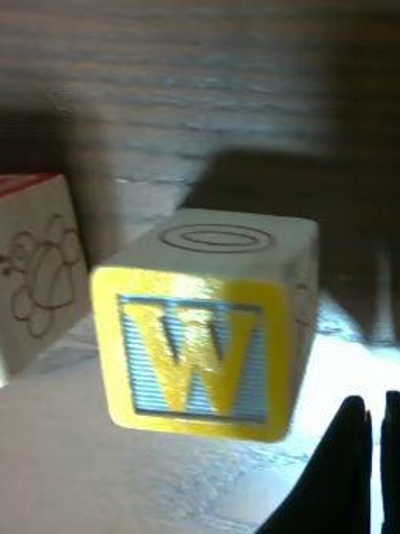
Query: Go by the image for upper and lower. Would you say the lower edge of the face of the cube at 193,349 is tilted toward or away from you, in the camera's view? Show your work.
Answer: Normal (right, down, forward): x=-0.30, y=0.35, z=-0.89
Result: Away.
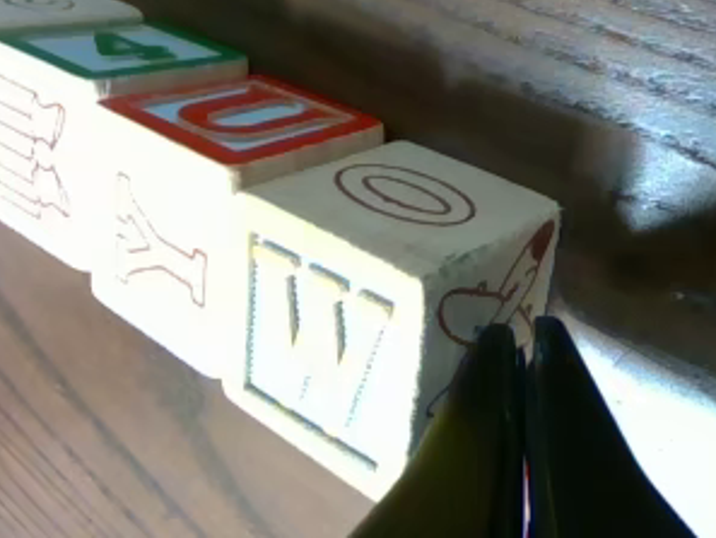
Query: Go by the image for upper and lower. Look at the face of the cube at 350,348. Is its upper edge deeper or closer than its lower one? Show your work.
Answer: Normal (right, down, forward): x=-0.64, y=0.29, z=-0.72
Result: Closer.
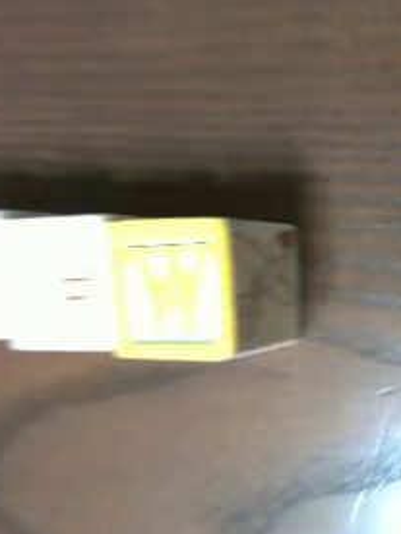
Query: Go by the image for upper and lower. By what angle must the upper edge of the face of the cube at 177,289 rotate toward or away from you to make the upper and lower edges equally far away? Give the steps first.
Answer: Normal (right, down, forward): x=-0.58, y=0.02, z=-0.82
Result: Turn it away from me by 4°.
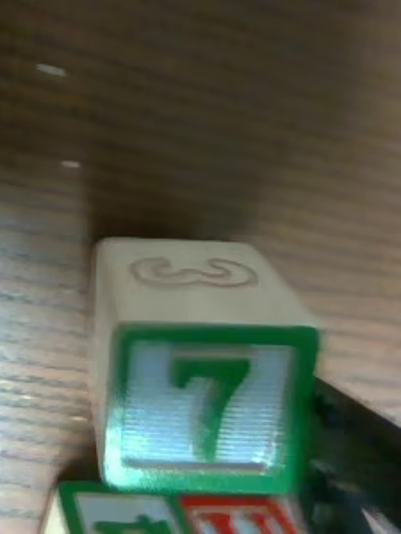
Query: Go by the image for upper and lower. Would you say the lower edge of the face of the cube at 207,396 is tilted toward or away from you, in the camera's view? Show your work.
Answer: Normal (right, down, forward): x=0.29, y=0.29, z=-0.91
Result: Away.
